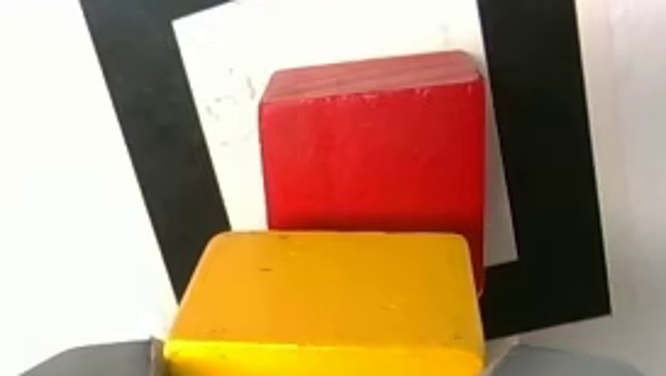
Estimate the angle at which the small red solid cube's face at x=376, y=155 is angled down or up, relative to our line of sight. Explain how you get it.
Normal (right, down, forward): (-0.05, 0.21, -0.98)
Result: 10° down
